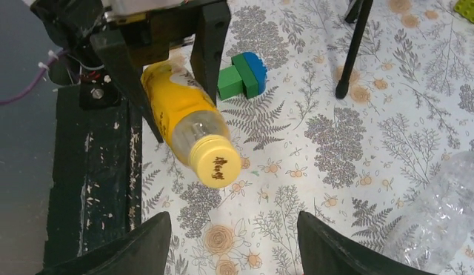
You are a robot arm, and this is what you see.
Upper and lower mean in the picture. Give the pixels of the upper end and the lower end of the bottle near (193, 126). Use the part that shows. (155, 62) and (227, 185)
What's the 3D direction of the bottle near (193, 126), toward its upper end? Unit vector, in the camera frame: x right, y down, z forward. x=-0.41, y=-0.55, z=0.73
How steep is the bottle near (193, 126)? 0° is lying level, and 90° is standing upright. 20 degrees
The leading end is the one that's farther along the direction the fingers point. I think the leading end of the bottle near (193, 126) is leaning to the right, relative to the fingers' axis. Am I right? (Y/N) N
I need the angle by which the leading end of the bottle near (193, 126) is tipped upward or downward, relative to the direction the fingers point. 4 degrees down
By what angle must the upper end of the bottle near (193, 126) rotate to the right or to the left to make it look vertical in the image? Turn it 30 degrees right
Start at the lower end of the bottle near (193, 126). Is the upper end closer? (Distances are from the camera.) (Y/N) N
